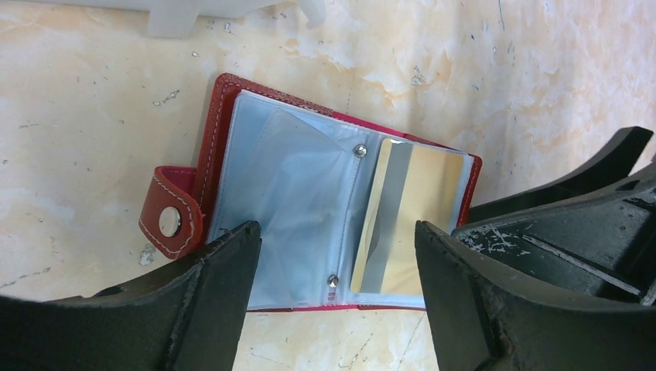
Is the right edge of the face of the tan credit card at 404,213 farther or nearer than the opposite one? Farther.
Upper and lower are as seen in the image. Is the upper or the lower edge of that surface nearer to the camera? The upper edge.
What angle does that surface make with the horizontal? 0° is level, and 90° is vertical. 11 degrees.
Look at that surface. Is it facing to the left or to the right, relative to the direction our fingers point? To the right.
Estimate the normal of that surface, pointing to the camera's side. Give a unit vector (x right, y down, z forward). (0.34, 0.14, -0.93)
